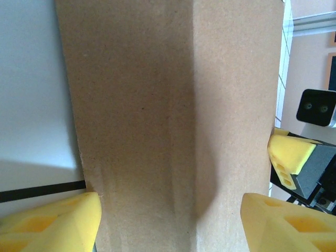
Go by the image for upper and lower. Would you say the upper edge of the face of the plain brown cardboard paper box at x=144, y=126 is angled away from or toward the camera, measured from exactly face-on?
toward the camera
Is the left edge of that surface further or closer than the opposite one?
further
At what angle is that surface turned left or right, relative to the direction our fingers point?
6° left
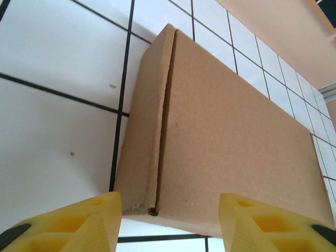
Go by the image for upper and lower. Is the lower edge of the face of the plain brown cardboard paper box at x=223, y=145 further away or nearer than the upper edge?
nearer
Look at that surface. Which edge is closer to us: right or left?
the left edge
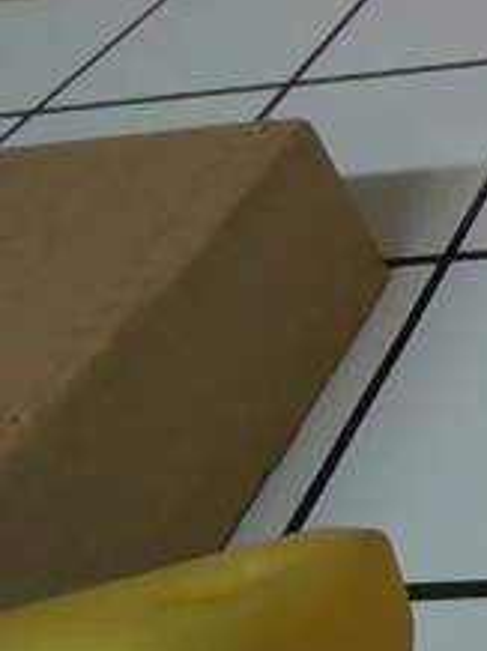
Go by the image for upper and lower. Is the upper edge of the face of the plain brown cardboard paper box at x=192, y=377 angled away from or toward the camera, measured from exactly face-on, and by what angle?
2° away from the camera
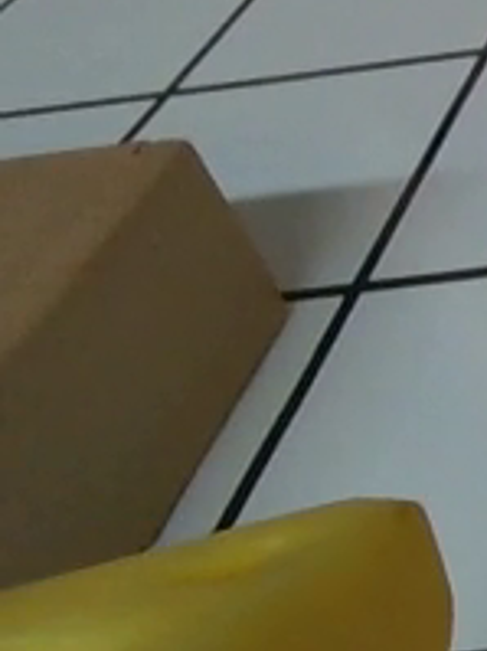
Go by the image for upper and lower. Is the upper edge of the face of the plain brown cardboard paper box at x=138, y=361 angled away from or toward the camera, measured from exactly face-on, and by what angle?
6° away from the camera
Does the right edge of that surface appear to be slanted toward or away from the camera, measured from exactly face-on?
away from the camera
